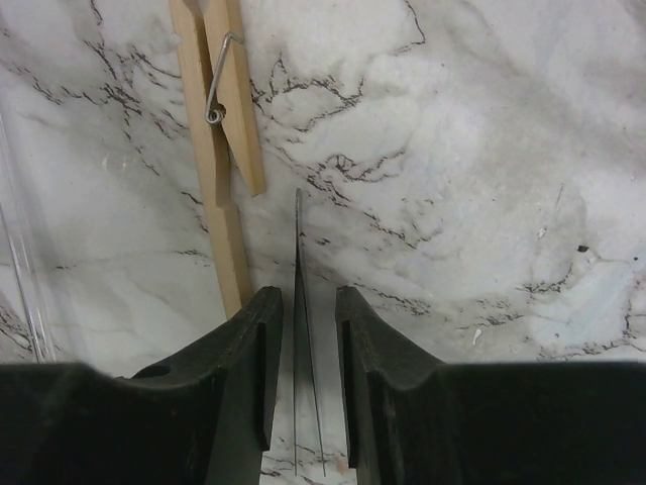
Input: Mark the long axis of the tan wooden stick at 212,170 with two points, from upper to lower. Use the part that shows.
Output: 181,0 and 240,315
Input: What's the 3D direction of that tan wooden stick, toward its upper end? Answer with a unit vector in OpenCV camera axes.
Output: x=-0.10, y=-0.94, z=-0.32
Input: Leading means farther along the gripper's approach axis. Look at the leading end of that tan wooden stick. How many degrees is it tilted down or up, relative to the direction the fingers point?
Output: 59 degrees up.
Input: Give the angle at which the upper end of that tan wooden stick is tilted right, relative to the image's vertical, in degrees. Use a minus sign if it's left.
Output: -11
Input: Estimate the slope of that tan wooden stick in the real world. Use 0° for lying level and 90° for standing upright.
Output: 4 degrees.
